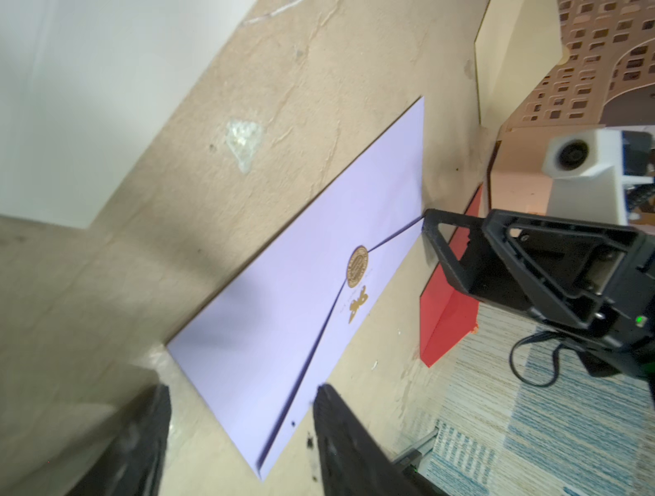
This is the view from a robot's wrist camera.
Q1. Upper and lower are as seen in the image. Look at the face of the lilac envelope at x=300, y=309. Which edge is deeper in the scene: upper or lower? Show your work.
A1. Normal (right, down, forward): [0.83, 0.23, -0.50]
Result: Lower.

